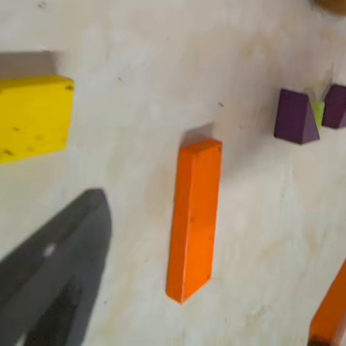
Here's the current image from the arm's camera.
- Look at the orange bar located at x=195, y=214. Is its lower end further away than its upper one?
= Yes
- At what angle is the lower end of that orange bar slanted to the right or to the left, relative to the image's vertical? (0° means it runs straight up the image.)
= To the left by 5 deg
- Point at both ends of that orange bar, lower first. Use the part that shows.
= x=187, y=302 and x=202, y=139
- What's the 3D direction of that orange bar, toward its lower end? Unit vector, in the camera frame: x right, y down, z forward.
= (-0.04, 0.92, 0.39)
